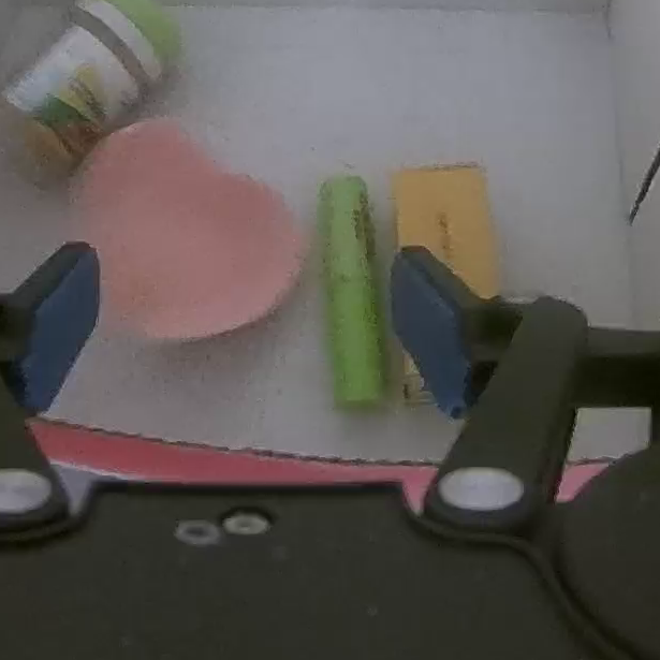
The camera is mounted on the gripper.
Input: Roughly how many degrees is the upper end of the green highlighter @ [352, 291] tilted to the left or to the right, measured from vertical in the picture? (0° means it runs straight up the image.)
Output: to the left by 5 degrees
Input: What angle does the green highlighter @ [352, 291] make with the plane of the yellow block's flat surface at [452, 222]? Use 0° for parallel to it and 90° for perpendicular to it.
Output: 2 degrees
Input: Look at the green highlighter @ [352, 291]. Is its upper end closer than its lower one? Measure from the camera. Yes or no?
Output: no
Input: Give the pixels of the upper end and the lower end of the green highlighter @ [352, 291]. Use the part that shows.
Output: [341, 176] and [361, 406]
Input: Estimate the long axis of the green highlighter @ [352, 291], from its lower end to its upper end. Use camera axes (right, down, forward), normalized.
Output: [-0.08, -0.95, 0.29]
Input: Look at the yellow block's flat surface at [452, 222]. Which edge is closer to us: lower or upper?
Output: the lower edge
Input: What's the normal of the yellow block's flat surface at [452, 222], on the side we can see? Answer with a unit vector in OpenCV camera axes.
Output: [-0.12, -0.31, -0.94]
